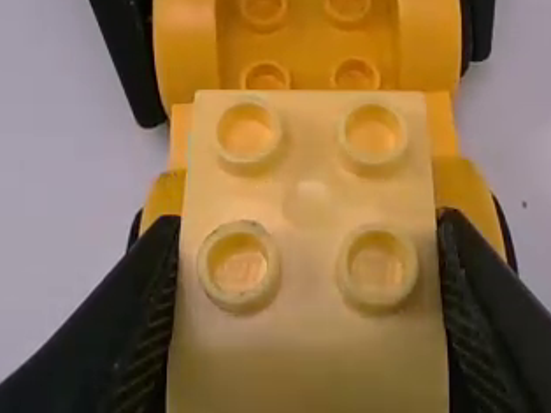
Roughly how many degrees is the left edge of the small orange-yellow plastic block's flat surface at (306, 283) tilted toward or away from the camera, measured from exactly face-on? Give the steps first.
Normal (right, down, forward): x=-0.06, y=-0.24, z=-0.97
Result: Away by 1°
